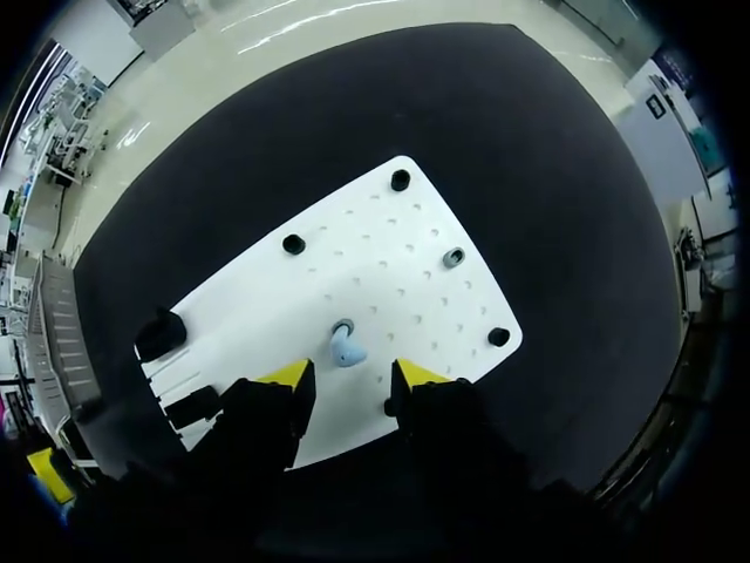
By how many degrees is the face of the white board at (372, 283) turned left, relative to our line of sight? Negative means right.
0
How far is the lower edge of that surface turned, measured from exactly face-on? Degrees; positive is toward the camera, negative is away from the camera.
5
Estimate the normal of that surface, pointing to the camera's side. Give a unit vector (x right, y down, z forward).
x=0.00, y=-0.10, z=-1.00
